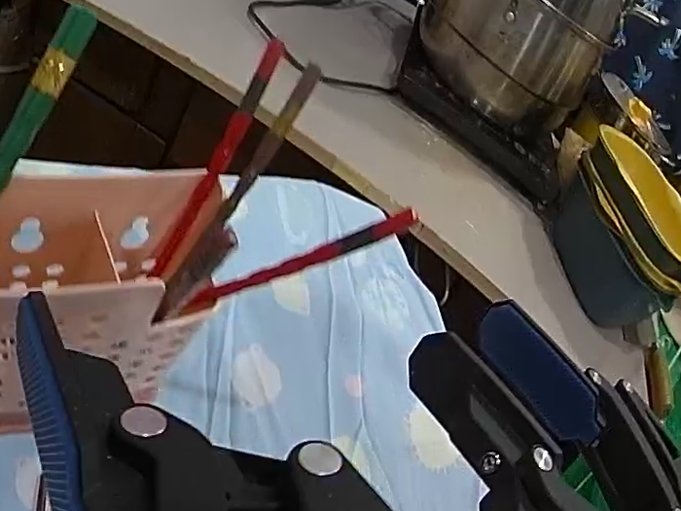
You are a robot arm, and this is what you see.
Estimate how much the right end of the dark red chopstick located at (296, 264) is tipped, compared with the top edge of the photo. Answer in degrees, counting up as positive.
21
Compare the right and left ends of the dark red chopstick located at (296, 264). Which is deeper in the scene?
left
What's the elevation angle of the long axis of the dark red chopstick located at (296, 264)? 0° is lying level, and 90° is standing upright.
58 deg
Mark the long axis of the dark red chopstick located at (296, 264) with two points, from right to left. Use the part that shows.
(415, 215) and (173, 306)
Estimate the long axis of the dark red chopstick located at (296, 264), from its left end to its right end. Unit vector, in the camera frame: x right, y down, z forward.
[0.89, -0.30, -0.34]
